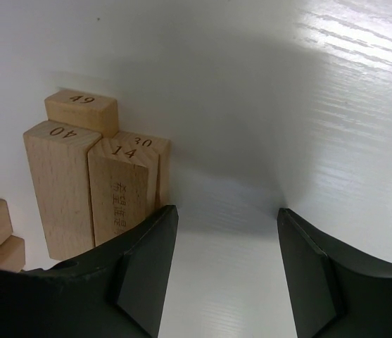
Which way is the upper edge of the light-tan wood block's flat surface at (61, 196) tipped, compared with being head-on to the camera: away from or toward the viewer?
Toward the viewer
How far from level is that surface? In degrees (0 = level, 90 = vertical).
3 degrees
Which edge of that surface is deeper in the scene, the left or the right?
The left edge
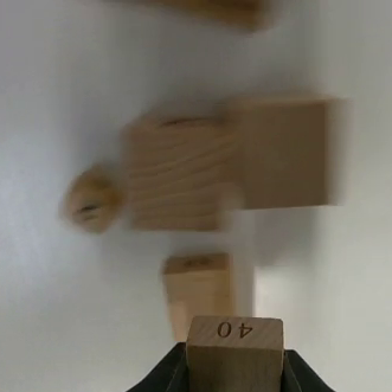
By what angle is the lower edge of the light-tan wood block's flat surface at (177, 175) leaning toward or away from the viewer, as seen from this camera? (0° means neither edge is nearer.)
13 degrees away from the viewer
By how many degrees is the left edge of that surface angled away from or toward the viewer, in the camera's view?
4 degrees away from the viewer
